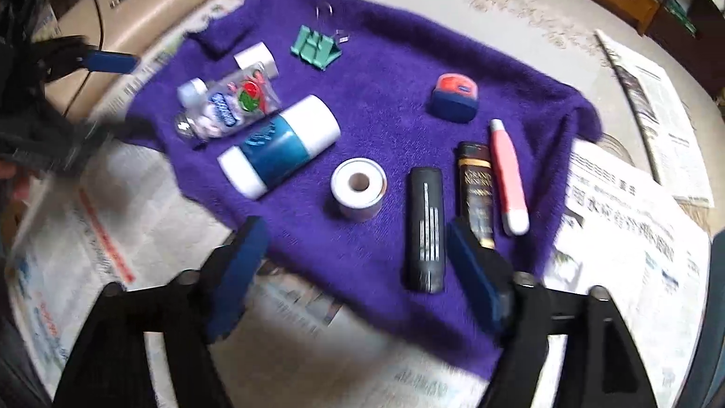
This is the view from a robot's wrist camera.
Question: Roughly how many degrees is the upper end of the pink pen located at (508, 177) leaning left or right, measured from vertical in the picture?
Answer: 12 deg left.

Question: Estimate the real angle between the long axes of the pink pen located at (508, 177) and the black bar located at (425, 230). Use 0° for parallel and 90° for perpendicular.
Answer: 2 deg.

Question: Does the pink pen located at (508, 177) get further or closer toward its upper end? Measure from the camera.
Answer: Further.

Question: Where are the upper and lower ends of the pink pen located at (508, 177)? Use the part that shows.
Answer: (494, 119) and (518, 235)

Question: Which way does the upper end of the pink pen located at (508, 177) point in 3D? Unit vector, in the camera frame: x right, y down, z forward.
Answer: [0.03, -0.94, 0.35]

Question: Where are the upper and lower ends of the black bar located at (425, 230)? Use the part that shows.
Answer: (424, 166) and (425, 294)

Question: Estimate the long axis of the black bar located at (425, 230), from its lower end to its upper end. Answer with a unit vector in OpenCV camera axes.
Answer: [0.06, -0.94, 0.33]

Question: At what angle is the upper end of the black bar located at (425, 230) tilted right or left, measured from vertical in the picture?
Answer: 0 deg.

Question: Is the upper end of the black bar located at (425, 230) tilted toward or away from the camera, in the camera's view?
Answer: Away.

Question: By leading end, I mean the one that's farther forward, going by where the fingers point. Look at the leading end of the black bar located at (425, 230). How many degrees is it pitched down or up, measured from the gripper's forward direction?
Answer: 44 deg up.

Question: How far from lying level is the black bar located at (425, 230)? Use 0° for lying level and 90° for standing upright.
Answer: 1 deg.

